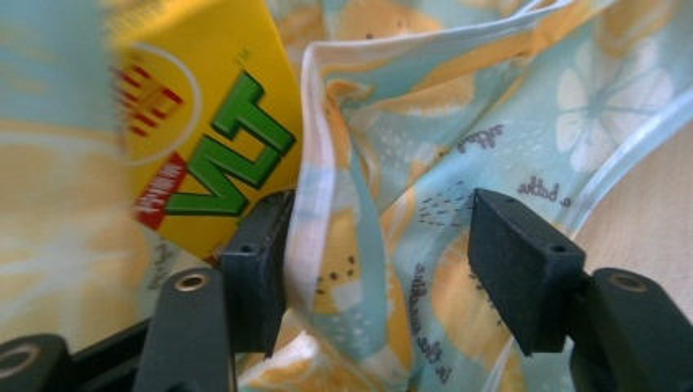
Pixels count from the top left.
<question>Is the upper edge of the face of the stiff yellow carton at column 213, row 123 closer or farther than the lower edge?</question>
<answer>Closer.</answer>
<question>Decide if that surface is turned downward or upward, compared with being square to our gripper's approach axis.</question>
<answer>Down.</answer>
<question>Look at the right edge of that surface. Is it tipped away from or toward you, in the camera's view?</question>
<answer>Away.</answer>
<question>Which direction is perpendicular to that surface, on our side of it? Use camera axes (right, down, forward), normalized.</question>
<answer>[0.50, 0.62, -0.60]</answer>
